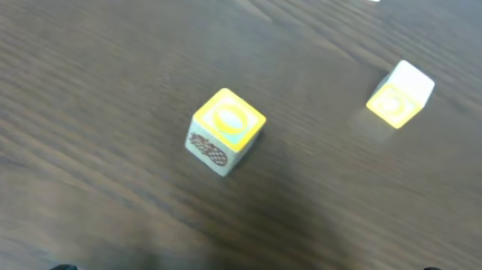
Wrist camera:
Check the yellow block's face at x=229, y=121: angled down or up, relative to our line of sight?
Up.

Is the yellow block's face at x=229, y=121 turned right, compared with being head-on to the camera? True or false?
True.

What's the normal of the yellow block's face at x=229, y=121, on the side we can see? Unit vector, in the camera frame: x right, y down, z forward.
[0.26, -0.49, -0.83]

